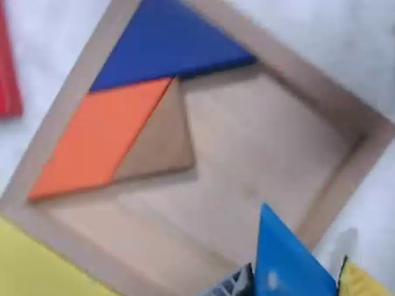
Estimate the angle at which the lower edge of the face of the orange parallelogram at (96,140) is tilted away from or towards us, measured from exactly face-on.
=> Towards by 2°.
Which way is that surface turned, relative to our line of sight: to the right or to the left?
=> Left.
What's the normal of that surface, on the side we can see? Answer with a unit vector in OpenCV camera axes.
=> (-0.27, -0.02, -0.96)
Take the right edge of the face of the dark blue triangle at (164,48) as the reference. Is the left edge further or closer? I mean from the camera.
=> Further.
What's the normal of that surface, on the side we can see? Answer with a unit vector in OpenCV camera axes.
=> (-0.25, -0.02, -0.97)
